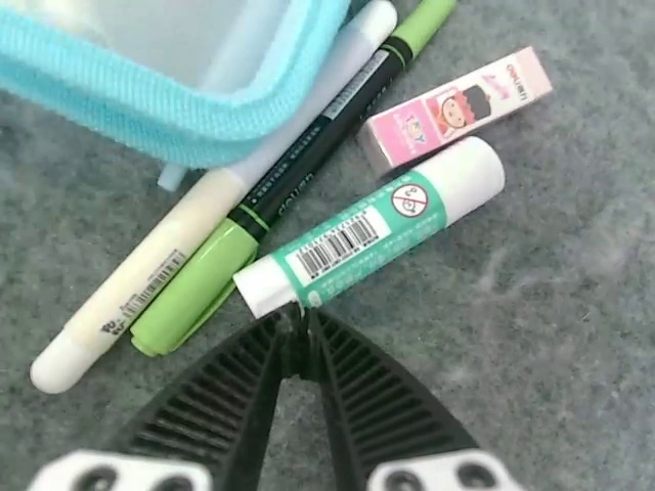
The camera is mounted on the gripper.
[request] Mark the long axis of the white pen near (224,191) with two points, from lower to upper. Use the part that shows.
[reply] (35,386) and (397,11)
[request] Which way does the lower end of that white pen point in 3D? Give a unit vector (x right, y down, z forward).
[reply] (-0.66, 0.74, -0.16)
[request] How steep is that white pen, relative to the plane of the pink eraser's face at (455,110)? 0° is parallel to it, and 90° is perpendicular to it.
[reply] 0°.
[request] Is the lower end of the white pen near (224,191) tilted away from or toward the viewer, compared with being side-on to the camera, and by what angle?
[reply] 7° toward.
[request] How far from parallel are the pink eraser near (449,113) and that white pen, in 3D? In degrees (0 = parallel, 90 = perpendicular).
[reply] 20°.
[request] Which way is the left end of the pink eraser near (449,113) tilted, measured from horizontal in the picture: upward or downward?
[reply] Down.
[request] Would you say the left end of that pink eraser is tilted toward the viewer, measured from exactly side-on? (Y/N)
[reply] Y
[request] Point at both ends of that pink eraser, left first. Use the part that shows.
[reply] (366,155) and (543,66)
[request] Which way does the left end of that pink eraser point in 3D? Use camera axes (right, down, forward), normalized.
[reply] (-0.86, 0.47, -0.19)
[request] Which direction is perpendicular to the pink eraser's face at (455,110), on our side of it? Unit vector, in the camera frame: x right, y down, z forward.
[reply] (0.19, -0.05, -0.98)
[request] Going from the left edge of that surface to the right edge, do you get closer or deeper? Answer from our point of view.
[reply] Deeper.
